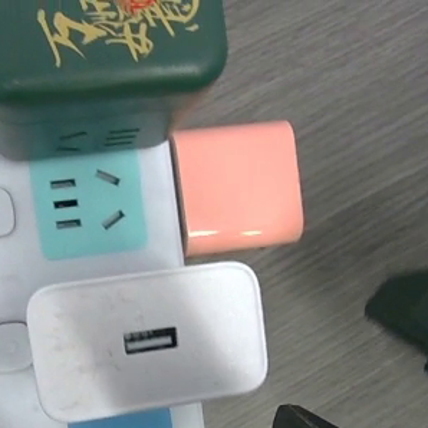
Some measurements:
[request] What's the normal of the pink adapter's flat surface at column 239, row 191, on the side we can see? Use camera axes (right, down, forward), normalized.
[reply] x=0.29, y=-0.14, z=-0.95
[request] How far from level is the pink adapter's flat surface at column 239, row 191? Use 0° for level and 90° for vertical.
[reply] 1 deg
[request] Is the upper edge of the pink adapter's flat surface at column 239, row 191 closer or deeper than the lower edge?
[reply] deeper
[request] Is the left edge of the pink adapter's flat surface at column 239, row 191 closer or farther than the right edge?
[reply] closer
